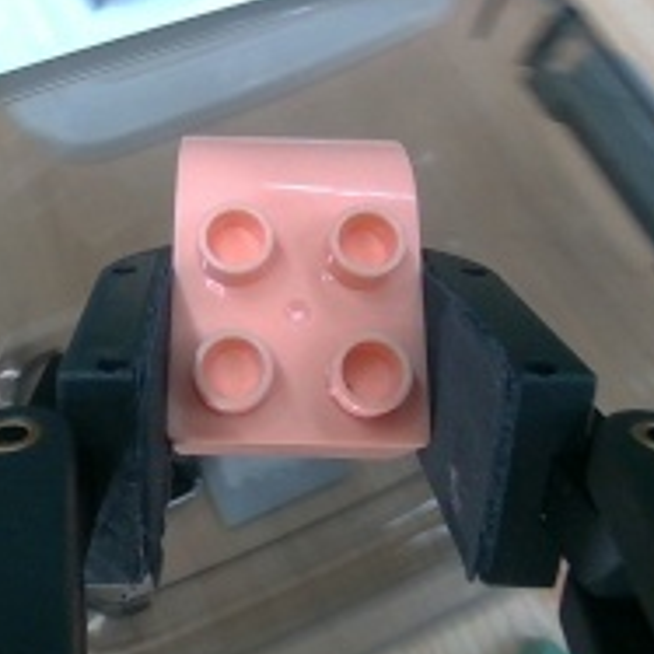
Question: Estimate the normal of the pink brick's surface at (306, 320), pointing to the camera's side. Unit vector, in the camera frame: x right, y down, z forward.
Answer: (0.08, -0.20, -0.98)

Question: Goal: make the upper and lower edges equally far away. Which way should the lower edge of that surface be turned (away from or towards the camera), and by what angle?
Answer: Turn it away from the camera by 12°.

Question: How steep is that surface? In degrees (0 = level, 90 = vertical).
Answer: 12°.

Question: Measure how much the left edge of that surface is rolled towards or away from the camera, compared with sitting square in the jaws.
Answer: Away from the camera by 4°.

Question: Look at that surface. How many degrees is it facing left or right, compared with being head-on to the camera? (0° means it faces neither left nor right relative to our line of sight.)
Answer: Right by 3°.

